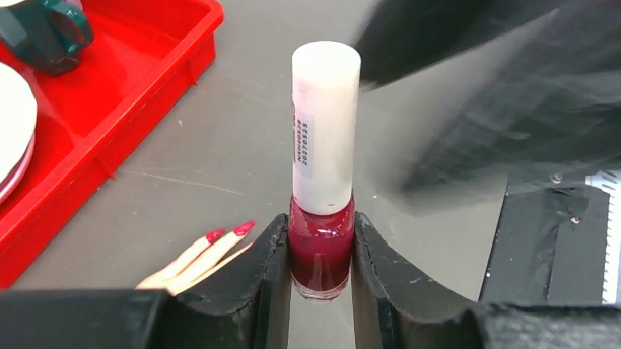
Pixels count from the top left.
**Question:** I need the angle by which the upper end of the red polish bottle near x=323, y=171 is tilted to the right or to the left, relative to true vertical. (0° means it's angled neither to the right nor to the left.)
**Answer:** Left by 8 degrees.

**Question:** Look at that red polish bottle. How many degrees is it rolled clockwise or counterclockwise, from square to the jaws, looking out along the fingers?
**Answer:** CW by 2 degrees.

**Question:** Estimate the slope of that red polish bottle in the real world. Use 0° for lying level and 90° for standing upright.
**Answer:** 67 degrees.

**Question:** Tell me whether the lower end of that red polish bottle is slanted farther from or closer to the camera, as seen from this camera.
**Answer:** Farther.

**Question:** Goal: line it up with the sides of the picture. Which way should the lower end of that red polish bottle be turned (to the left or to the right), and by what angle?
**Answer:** Turn it right by 2 degrees.

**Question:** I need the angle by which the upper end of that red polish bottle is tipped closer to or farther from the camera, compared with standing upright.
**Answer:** Farther by 22 degrees.

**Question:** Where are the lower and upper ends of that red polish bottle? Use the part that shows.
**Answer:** x=318, y=300 and x=328, y=41

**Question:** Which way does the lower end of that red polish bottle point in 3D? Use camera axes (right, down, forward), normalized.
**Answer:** x=-0.01, y=0.78, z=0.63

